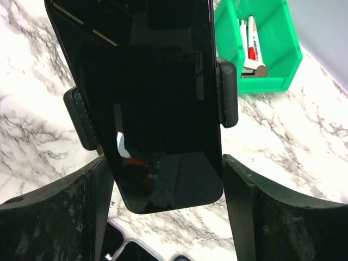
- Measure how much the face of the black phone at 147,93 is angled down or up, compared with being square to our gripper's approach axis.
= up by 20 deg
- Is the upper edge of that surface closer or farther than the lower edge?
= closer
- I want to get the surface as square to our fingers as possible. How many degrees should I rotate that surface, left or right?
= turn it left by 6 deg
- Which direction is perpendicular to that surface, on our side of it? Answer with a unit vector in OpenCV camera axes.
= (0.10, 0.49, -0.87)
